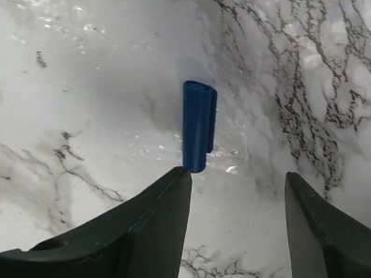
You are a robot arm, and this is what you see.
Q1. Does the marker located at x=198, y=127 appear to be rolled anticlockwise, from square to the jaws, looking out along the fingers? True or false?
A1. false

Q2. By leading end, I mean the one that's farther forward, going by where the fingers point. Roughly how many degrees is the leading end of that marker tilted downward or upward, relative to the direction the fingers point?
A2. up by 72 degrees

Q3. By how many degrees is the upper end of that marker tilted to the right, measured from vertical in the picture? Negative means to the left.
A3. 4

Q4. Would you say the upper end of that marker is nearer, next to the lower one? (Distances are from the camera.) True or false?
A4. true

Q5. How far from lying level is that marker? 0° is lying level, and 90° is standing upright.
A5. 2 degrees

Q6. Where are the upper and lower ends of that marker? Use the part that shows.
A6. x=201, y=81 and x=195, y=173

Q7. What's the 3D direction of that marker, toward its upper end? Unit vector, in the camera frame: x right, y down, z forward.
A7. x=0.04, y=-0.83, z=-0.55

